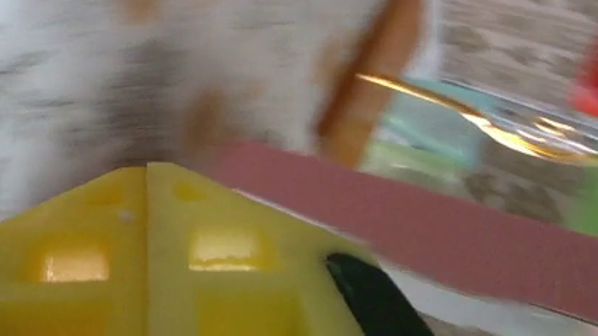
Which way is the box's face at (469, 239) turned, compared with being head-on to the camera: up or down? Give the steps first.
Normal (right, down, forward): [-0.05, -0.66, -0.75]
Result: up
